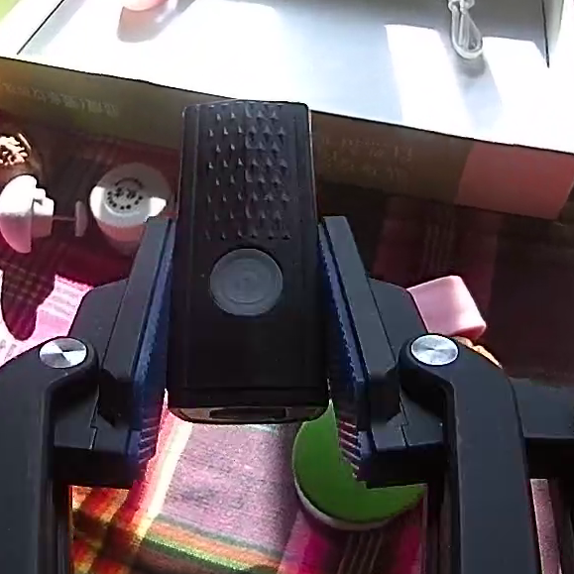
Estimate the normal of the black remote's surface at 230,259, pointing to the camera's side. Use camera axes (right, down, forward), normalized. (0.02, -0.29, -0.96)
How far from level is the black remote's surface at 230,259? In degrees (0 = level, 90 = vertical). 10 degrees.
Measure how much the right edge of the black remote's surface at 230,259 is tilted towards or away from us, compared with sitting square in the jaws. 3 degrees towards.
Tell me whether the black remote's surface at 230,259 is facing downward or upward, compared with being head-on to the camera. Up.
